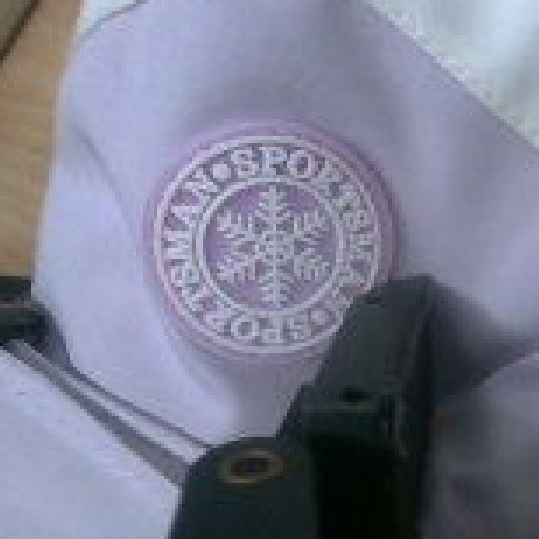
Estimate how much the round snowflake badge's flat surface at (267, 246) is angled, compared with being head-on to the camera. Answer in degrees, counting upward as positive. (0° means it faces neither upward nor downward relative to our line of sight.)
-6
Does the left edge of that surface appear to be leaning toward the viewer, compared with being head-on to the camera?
No.
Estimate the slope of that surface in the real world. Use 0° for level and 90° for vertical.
37°.
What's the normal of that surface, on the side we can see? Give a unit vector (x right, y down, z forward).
(-0.35, 0.13, -0.93)
